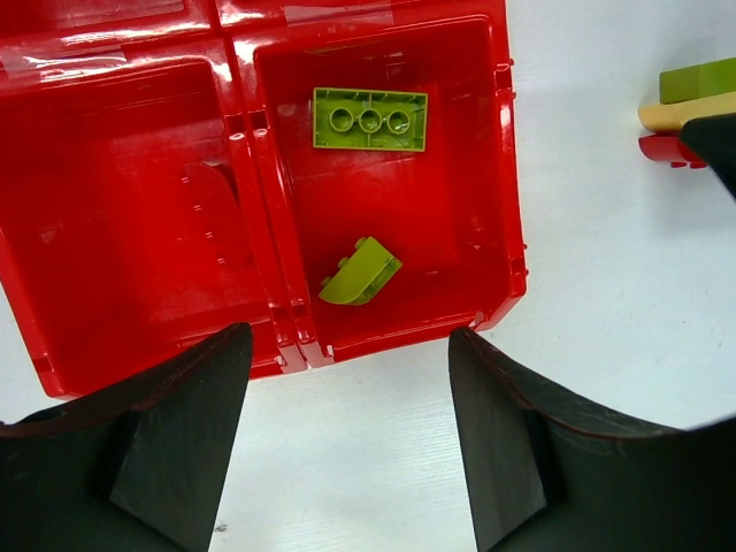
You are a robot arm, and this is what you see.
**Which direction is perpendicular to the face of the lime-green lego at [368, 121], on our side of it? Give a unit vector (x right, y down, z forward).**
(0.13, 0.35, -0.93)

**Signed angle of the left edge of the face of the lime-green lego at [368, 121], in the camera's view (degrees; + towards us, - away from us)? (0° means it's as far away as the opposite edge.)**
8

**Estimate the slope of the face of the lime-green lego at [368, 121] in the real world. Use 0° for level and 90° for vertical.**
5°

